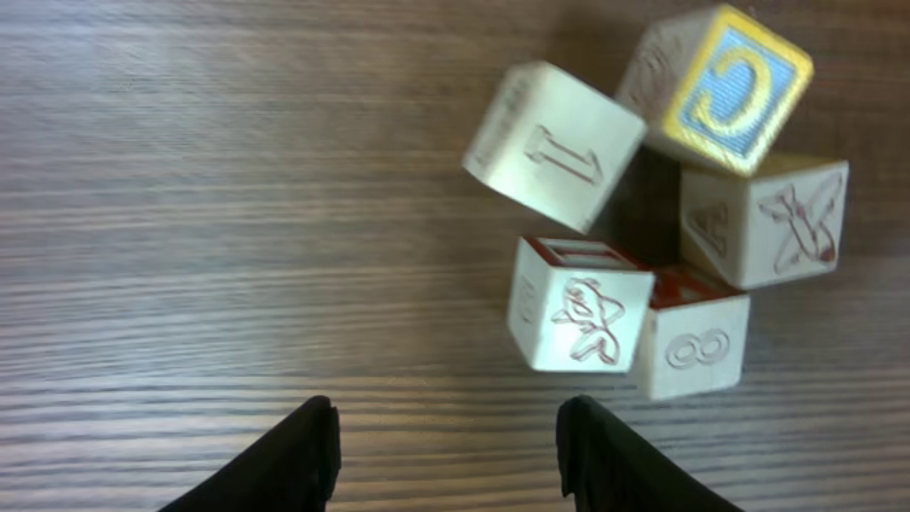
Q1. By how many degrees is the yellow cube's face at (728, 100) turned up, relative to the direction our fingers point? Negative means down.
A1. 8

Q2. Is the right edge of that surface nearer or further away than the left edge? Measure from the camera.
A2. further away

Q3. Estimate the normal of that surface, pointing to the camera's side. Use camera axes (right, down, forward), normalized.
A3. x=0.13, y=0.31, z=-0.94

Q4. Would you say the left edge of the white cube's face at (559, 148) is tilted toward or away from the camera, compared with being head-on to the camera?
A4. toward

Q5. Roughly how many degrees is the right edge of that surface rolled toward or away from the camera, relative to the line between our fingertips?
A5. 8 deg away

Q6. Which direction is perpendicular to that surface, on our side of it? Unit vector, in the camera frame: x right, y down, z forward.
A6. x=0.13, y=0.31, z=-0.94

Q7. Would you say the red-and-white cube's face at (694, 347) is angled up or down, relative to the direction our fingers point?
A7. up

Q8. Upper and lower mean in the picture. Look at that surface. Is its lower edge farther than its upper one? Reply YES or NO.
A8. YES

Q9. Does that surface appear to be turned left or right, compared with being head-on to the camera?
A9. right

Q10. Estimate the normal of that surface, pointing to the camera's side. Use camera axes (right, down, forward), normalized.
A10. x=0.13, y=0.30, z=-0.95

